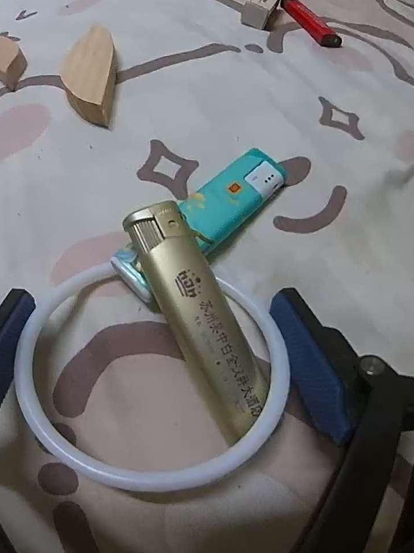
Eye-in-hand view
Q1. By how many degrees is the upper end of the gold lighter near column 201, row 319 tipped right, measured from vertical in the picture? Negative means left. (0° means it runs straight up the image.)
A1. -27

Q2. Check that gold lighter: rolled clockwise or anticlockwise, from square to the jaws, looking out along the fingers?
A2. Anticlockwise

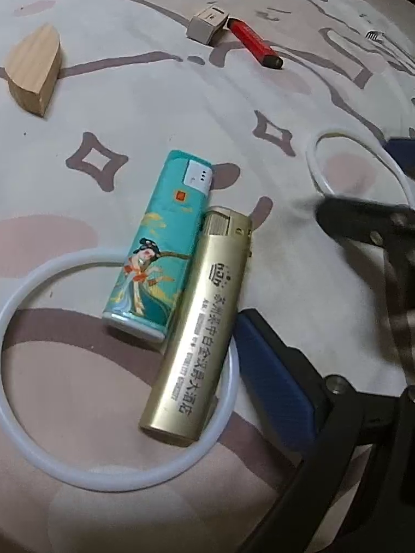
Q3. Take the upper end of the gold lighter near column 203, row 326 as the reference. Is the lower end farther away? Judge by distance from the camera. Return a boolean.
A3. False

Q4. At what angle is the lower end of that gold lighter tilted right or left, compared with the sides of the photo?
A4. 13 degrees left

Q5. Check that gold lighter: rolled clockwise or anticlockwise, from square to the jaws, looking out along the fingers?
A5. Clockwise

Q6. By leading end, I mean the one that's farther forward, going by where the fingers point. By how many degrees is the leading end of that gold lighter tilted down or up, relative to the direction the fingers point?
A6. 42 degrees up

